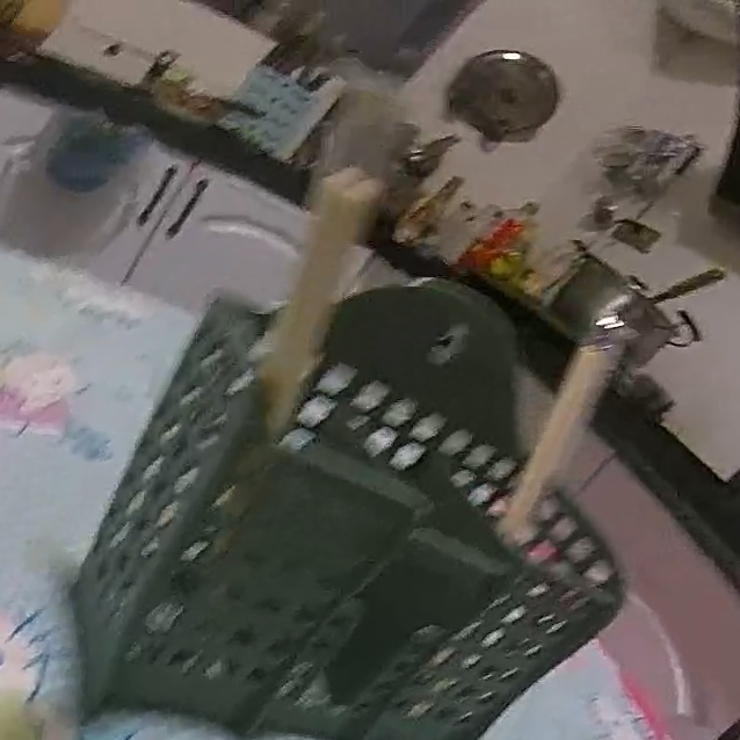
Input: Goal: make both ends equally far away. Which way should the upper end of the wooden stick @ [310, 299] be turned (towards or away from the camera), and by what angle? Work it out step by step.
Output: Ends: upper [357, 169]; lower [265, 434]
Axis, lower to upper (right, down, forward): [0.31, -0.71, -0.63]
Result: turn it away from the camera by 37 degrees
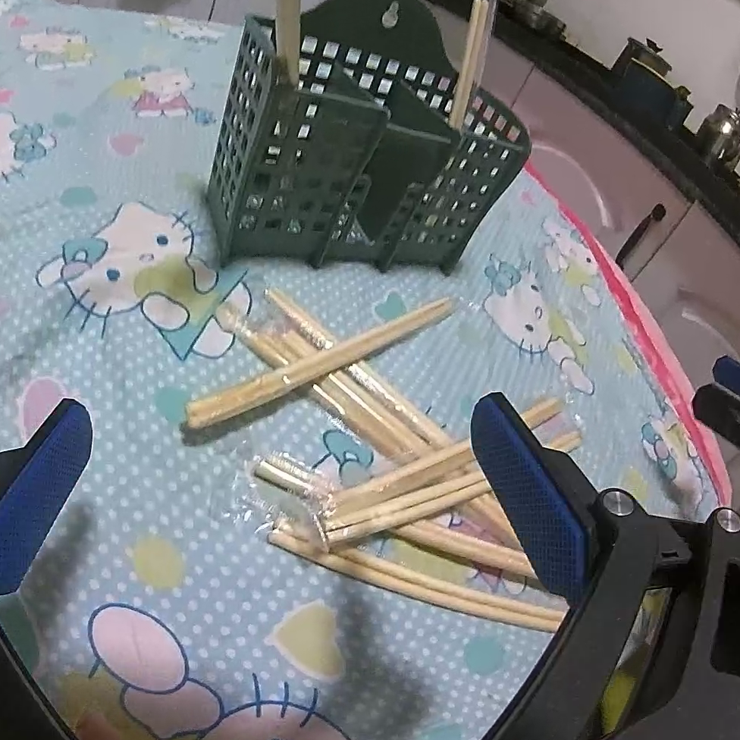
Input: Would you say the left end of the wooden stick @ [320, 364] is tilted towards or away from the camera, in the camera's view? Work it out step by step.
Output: Ends: left [185, 421]; right [452, 302]
Axis, right to left (right, down, forward): [-0.61, 0.32, -0.72]
Result: towards
